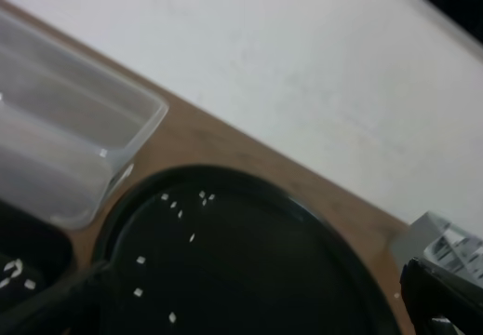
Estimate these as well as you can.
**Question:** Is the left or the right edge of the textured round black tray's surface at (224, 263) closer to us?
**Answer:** left

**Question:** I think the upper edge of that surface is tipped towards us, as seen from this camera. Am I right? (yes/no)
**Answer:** no

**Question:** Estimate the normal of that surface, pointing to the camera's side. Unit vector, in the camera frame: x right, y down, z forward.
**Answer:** x=0.49, y=-0.73, z=-0.48

